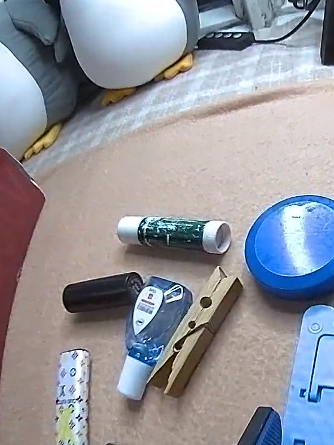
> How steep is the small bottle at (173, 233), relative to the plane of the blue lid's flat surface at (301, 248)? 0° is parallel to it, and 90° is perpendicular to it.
1°
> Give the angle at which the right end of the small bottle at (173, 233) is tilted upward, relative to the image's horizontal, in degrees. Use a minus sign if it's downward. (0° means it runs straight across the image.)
-5
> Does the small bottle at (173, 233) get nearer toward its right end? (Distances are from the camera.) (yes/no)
Yes
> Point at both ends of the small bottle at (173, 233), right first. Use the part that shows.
(231, 238) and (116, 229)
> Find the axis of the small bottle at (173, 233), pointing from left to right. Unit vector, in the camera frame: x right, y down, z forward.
x=0.76, y=0.07, z=-0.65
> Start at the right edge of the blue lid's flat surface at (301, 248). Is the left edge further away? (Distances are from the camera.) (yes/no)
Yes
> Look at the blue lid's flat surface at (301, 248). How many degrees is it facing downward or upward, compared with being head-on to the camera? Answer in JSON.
{"direction": "up", "degrees": 31}
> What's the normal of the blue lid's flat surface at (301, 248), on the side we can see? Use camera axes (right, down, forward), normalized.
x=-0.50, y=-0.55, z=-0.67
